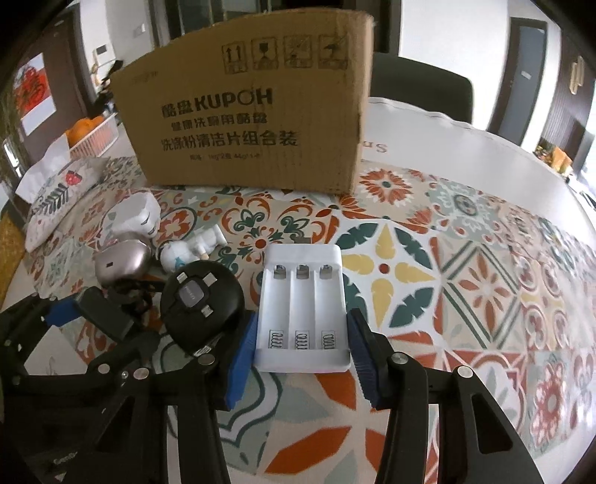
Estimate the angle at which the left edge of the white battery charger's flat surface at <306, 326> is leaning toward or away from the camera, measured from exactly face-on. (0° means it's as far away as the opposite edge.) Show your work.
Normal (right, down, forward): x=-0.04, y=-0.61, z=-0.79
Result: 1° away
